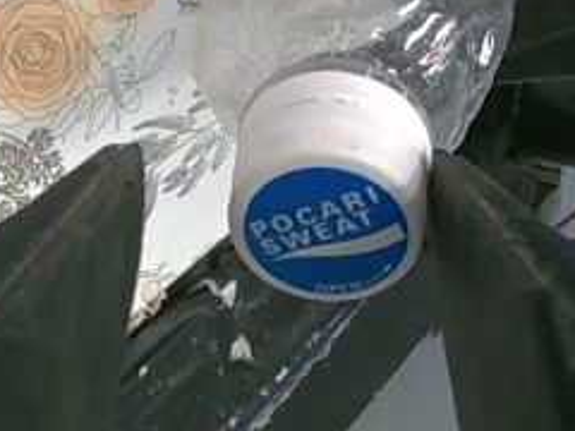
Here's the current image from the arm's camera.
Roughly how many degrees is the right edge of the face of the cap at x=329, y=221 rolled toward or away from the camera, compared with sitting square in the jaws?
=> Toward by 6 degrees.
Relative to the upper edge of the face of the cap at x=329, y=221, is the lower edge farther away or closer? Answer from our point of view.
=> Farther away.
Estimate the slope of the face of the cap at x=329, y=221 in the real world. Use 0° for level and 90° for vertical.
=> 56 degrees.
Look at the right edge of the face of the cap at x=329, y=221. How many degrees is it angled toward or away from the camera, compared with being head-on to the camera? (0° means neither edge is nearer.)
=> Toward by 5 degrees.
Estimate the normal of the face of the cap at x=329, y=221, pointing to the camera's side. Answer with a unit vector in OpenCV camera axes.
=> x=-0.11, y=0.62, z=-0.78
